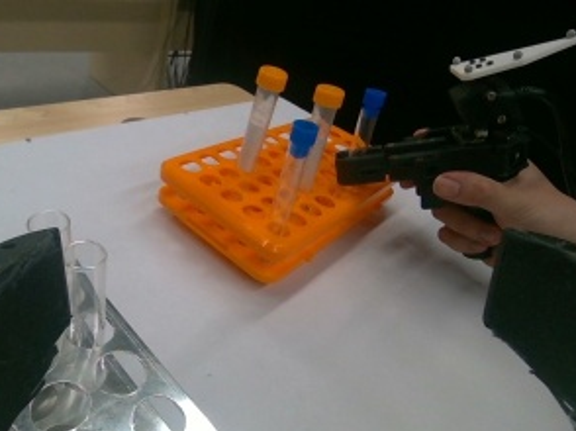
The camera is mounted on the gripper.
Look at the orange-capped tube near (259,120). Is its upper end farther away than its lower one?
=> Nope
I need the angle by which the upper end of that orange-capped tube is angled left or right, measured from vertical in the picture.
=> 16 deg right
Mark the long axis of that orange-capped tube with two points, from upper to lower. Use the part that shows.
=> (275,66) and (244,171)
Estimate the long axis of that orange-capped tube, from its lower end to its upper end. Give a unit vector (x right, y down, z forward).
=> x=0.31, y=-0.77, z=-0.56
